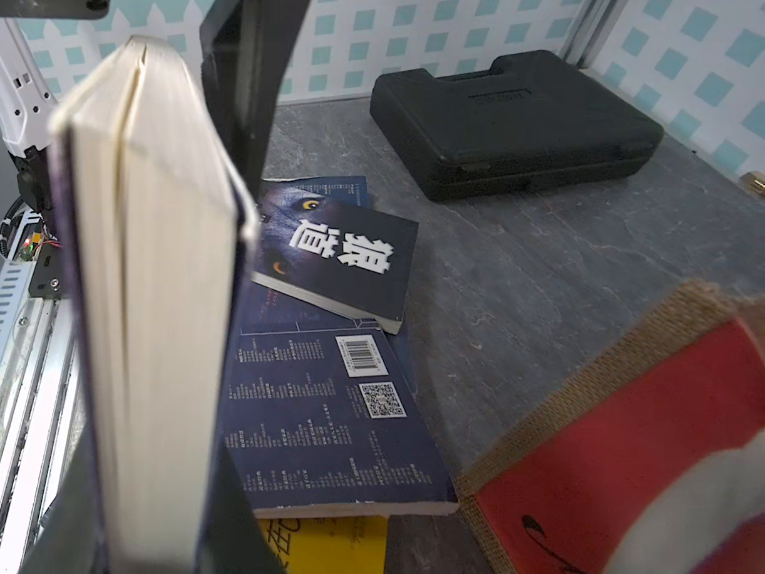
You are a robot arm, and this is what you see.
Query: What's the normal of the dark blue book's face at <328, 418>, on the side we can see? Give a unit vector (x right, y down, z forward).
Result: [0.16, -0.70, -0.70]
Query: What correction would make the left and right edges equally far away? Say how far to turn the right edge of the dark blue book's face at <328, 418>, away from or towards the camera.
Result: Turn it 7° towards the camera
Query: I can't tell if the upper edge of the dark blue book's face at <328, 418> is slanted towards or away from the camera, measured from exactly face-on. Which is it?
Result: Away
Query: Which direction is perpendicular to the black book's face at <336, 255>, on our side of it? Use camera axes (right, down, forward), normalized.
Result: [0.21, -0.68, -0.70]
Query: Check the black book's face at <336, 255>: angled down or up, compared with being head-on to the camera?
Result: Up
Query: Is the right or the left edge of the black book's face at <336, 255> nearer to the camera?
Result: Left
